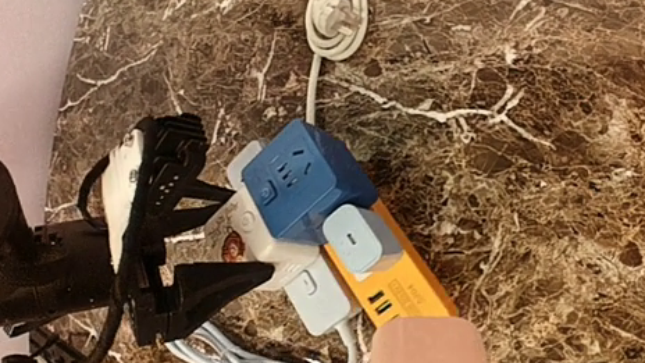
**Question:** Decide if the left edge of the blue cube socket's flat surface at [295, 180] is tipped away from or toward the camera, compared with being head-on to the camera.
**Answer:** away

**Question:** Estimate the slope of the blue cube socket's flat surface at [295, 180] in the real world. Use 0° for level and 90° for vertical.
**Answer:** 1 degree

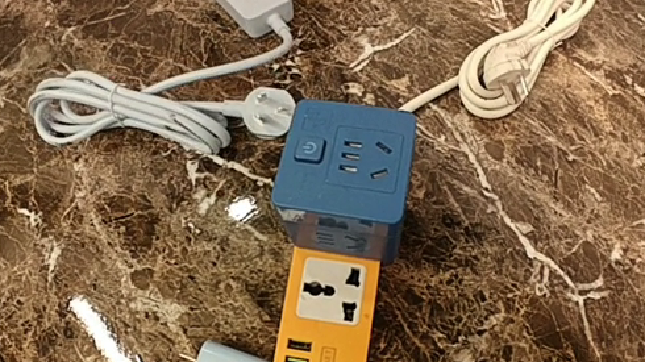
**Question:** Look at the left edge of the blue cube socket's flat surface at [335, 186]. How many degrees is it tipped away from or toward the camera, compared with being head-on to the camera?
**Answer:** 5 degrees away

